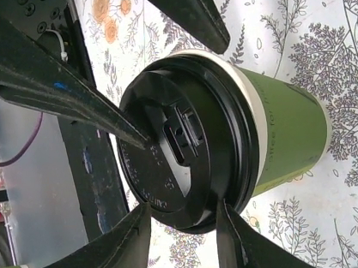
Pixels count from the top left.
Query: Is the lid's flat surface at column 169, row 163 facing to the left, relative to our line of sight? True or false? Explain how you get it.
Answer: Normal (right, down, forward): (-0.74, 0.16, -0.66)
Result: True
